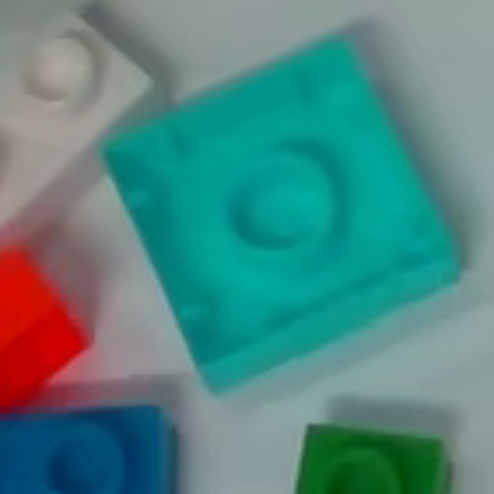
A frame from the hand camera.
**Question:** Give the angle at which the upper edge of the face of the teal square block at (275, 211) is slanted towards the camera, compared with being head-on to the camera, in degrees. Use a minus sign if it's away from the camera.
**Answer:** -17

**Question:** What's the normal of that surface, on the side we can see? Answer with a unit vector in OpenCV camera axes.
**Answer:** (-0.19, -0.28, -0.94)

